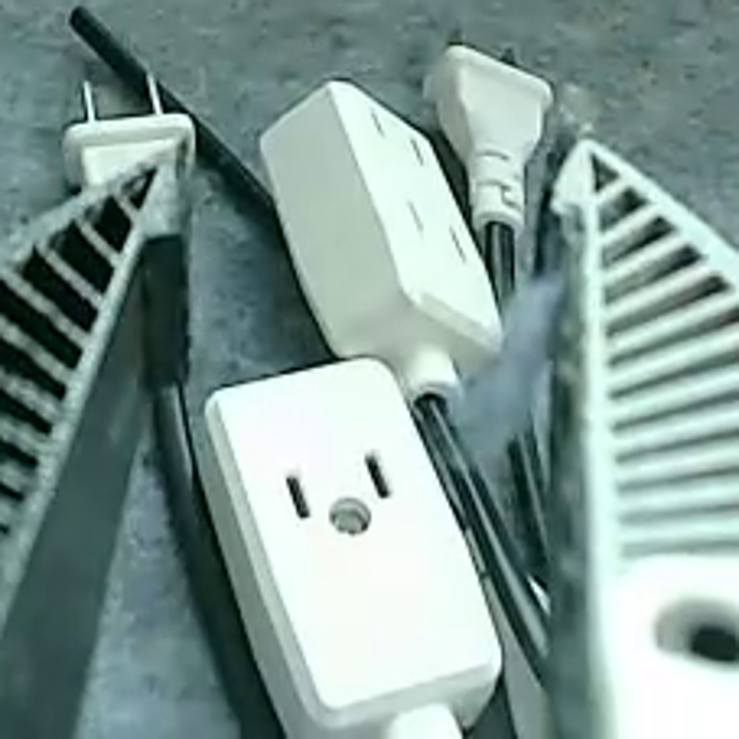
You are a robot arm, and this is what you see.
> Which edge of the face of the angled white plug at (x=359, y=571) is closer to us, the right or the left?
The left edge
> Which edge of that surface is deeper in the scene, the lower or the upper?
The upper edge
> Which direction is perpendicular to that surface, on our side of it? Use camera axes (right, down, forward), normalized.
(0.16, -0.59, -0.79)
